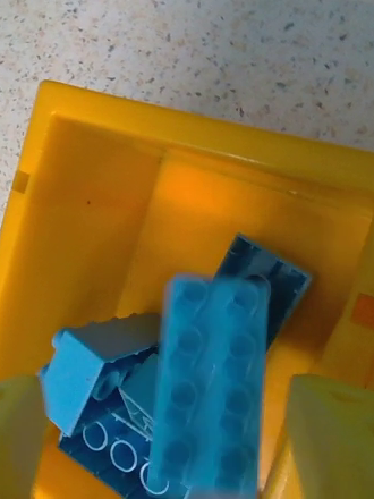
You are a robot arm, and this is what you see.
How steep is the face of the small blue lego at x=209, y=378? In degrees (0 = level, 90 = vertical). 21°
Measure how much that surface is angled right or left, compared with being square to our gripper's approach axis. left by 13°
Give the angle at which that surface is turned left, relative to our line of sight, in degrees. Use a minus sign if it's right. 4
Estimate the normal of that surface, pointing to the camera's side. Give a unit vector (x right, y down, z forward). (-0.12, -0.24, -0.96)
